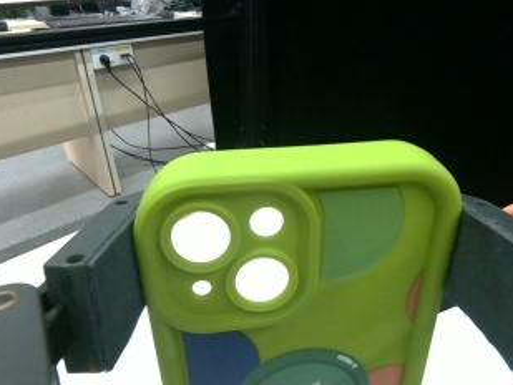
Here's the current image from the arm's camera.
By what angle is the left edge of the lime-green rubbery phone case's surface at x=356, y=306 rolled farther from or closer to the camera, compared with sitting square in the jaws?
6° closer
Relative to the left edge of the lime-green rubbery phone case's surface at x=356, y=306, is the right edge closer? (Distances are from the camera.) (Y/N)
N
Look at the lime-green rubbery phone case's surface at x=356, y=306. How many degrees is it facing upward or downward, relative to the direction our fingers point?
2° down
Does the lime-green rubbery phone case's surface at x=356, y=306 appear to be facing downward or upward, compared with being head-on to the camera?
Down
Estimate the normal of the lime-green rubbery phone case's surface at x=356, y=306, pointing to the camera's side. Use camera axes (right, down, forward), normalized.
(0.08, 0.35, -0.93)
